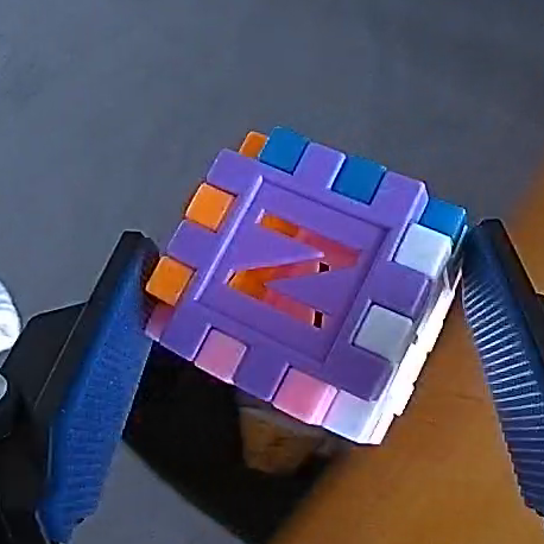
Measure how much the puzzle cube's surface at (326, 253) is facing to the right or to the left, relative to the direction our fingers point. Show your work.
Normal (right, down, forward): (-0.11, -0.23, -0.97)
Fingers: (0.05, -0.51, 0.86)
Result: Left by 5 deg
